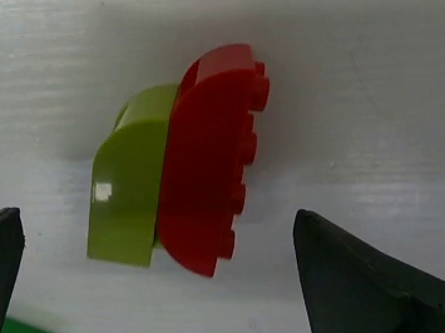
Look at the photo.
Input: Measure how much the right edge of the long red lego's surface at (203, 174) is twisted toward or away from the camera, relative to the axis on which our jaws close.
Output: 4° toward
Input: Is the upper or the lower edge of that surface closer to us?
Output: Upper
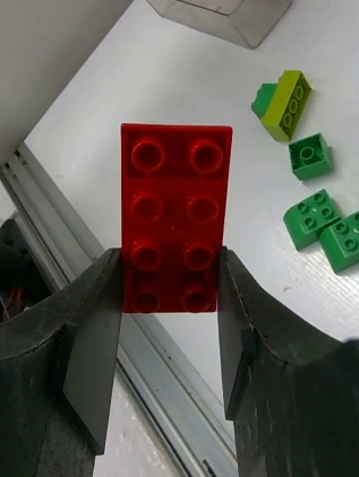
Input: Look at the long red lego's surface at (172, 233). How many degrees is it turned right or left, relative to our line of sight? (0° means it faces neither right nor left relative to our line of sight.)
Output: 2° right
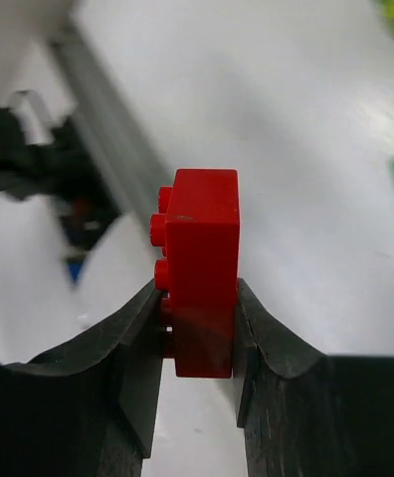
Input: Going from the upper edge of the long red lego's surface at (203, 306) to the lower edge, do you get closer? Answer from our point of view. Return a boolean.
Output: False
